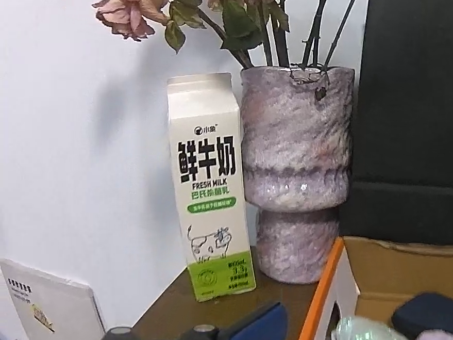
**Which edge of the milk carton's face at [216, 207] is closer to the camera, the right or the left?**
left

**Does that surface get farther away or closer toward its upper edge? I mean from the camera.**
closer

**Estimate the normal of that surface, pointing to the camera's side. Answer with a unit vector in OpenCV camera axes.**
(0.17, 0.21, -0.96)

